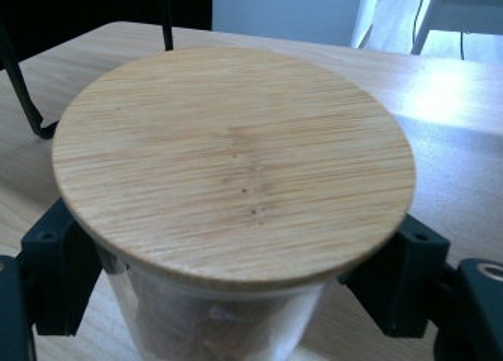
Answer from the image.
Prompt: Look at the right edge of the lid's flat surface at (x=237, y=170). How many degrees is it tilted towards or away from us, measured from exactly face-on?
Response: Away from us by 9 degrees.

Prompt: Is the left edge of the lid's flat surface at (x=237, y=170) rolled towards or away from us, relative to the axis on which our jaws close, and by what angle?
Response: 0 degrees.

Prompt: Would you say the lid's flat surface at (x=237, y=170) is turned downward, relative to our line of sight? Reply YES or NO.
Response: NO

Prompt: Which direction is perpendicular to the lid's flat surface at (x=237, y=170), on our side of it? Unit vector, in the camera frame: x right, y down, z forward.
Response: [0.15, -0.68, -0.72]

